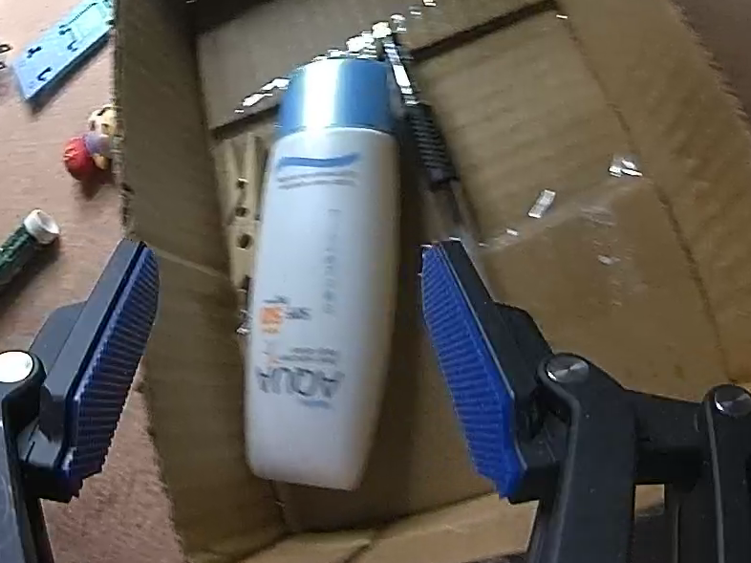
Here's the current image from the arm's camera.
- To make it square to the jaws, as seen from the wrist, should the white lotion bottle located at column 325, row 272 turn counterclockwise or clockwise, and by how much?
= Turn it CCW by 7 degrees
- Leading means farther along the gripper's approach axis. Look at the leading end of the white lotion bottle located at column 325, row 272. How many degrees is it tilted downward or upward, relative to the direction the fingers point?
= Up by 47 degrees
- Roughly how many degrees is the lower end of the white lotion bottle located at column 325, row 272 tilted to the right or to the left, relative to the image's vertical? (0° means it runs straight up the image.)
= Left by 4 degrees
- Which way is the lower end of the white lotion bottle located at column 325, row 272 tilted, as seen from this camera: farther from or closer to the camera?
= Closer
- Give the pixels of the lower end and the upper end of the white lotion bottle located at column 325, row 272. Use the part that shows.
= column 307, row 486 and column 339, row 55
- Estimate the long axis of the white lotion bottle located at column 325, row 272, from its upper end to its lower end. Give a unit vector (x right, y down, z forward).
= x=-0.04, y=0.98, z=-0.19
